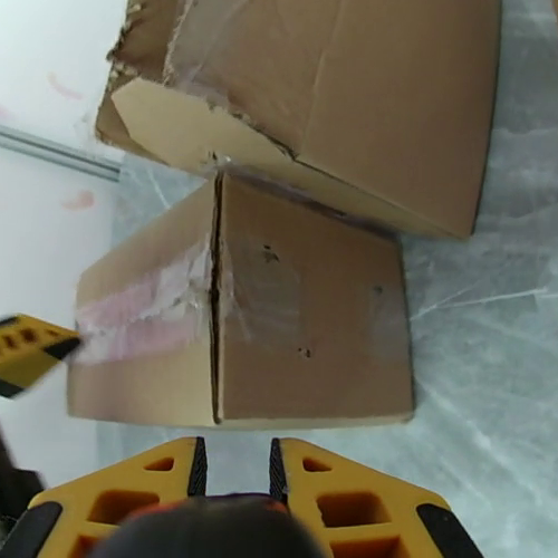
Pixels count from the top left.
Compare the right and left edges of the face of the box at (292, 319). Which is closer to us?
Left

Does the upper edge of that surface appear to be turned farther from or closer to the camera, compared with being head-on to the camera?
Farther

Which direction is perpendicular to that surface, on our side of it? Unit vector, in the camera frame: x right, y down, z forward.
(0.66, -0.21, -0.72)

